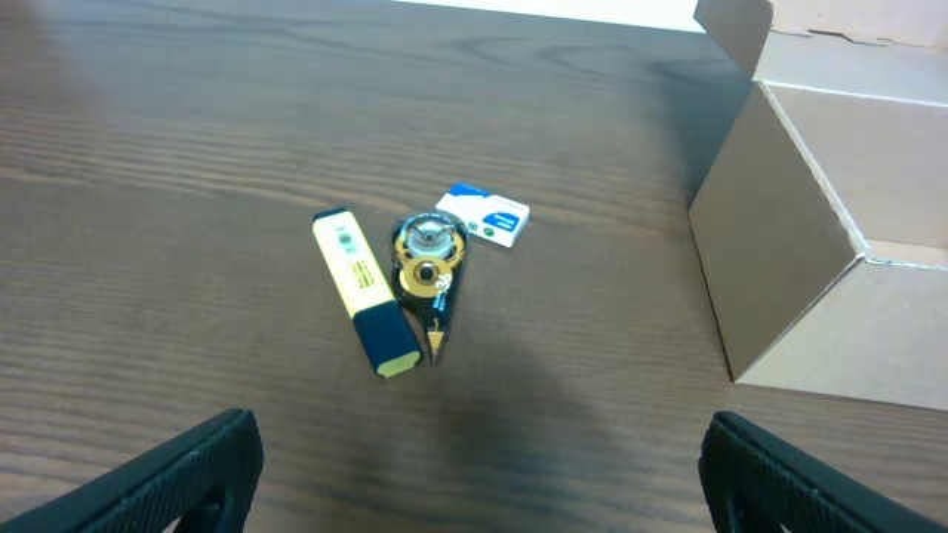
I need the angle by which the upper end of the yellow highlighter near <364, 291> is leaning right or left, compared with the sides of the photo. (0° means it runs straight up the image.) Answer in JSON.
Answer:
{"direction": "left", "degrees": 24}
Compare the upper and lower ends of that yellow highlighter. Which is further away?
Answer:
upper
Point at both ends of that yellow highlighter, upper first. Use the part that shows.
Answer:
<327, 209> and <401, 372>
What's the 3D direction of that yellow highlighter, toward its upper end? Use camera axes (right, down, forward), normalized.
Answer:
x=-0.45, y=-0.70, z=0.55
